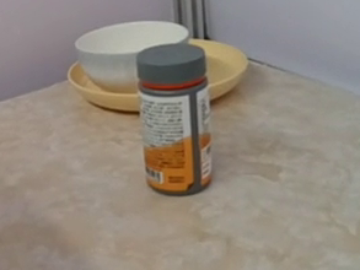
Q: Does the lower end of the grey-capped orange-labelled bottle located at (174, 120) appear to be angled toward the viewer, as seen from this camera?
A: No.
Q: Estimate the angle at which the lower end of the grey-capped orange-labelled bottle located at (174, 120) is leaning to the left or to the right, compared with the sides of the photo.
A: 2 degrees right.
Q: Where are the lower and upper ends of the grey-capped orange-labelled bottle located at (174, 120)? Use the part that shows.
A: (176, 194) and (171, 45)
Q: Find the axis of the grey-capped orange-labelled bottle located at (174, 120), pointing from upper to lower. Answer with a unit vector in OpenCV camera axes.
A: (0.03, 0.91, 0.41)
